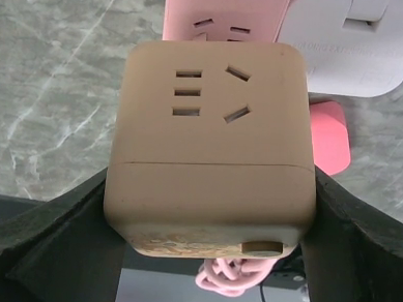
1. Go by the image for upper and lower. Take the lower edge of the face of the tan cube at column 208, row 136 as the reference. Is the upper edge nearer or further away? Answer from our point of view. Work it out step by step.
Normal (right, down, forward): [-0.07, -0.38, -0.92]
Result: Further away.
